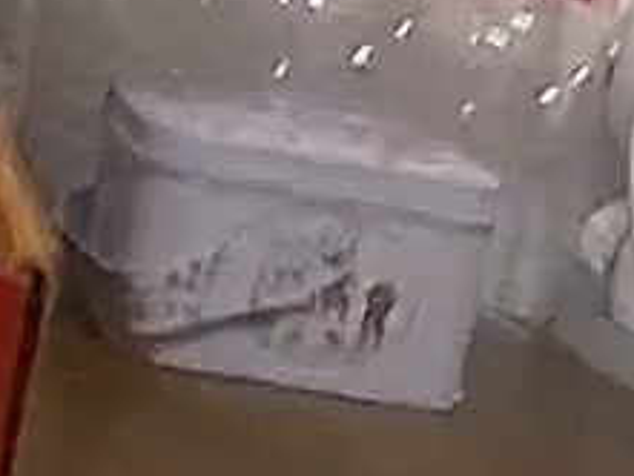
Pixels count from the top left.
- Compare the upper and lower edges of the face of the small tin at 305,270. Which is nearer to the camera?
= The upper edge.
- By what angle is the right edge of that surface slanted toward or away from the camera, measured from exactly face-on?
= Away from the camera by 18 deg.
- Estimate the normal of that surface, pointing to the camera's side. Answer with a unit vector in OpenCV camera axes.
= x=0.31, y=0.18, z=-0.93
